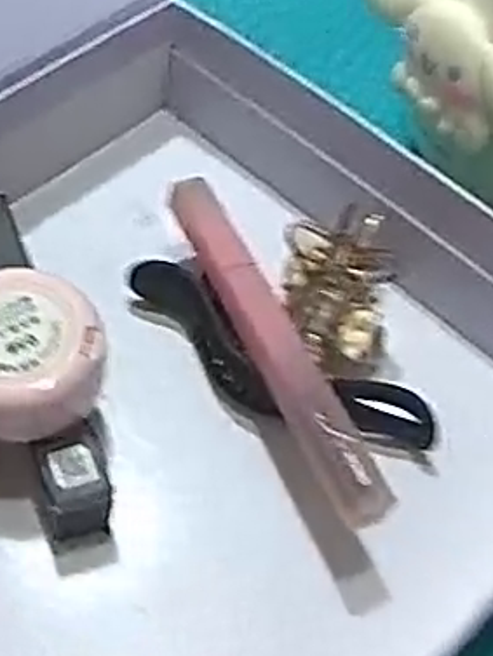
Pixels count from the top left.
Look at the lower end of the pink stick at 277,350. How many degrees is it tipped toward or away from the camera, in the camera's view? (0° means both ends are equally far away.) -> 28° toward.
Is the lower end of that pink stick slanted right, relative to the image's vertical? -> Yes.
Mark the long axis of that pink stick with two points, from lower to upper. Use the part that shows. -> 372,519 and 181,180
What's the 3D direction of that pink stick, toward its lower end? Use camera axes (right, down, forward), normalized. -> x=0.42, y=0.76, z=-0.49
